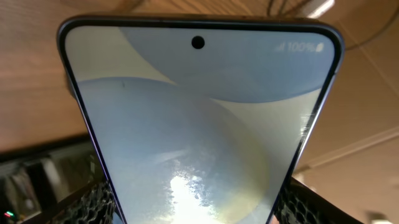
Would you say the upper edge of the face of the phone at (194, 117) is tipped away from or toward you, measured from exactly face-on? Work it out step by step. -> Normal (right, down, forward): x=-0.03, y=0.51, z=-0.86
Result: toward me
